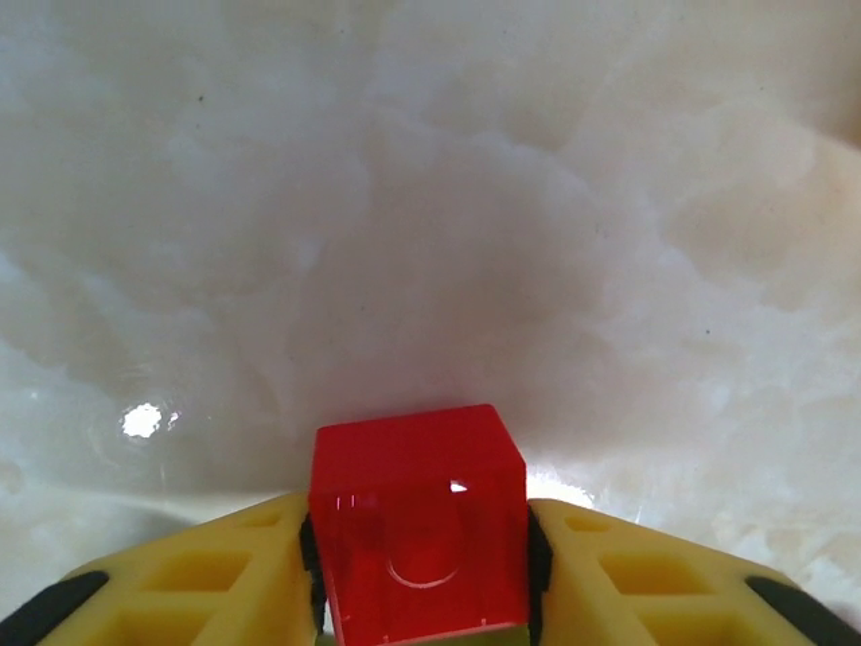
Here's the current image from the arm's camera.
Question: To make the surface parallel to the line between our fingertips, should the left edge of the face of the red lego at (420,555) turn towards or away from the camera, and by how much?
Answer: Turn it away from the camera by 7 degrees.

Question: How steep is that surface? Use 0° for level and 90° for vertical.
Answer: 7 degrees.

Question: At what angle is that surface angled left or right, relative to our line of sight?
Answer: Right by 8 degrees.

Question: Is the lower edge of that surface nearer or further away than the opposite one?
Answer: Further away.

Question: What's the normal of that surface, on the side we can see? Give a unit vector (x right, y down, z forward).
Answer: [0.14, 0.19, -0.97]

